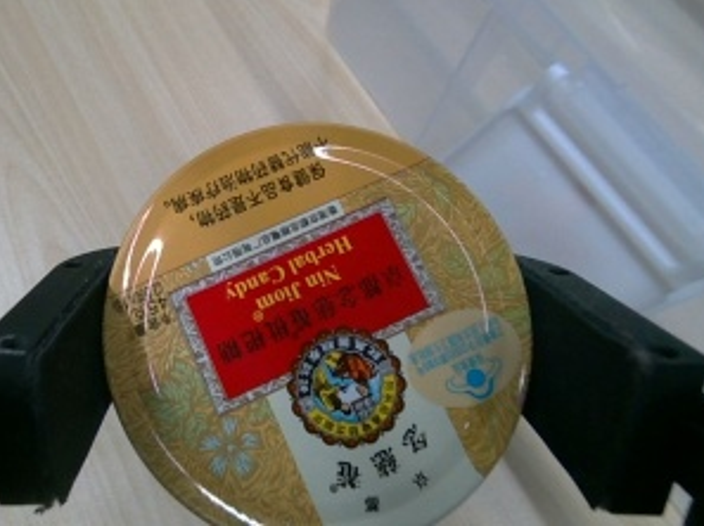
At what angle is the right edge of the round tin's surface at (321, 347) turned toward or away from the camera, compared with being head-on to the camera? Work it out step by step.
Normal (right, down, forward): (0.19, -0.16, -0.97)
Result: 8 degrees away.
